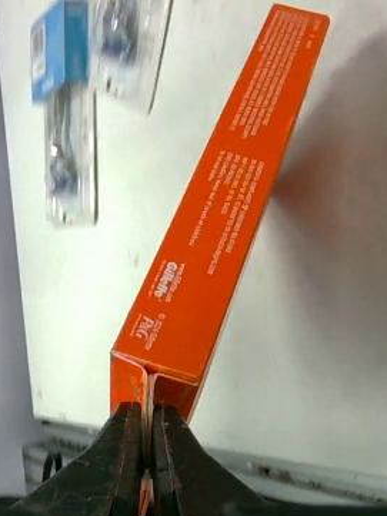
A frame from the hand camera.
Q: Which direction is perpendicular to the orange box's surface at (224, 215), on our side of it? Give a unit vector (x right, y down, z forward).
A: (0.02, -0.65, -0.76)
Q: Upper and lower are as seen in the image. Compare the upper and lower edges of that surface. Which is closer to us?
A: Lower.
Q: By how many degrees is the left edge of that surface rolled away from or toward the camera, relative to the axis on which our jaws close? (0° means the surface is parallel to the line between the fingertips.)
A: Away by 3°.
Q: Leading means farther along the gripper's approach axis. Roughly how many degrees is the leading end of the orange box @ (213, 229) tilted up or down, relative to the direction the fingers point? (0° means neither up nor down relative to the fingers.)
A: Up by 9°.
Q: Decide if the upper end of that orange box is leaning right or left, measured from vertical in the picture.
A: Right.
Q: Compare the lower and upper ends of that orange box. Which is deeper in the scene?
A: Upper.
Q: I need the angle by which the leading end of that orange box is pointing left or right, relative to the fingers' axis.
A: Right by 20°.
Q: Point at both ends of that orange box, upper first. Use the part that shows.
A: (302, 7) and (136, 419)
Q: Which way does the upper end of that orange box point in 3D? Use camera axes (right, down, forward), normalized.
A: (0.30, -0.73, 0.62)
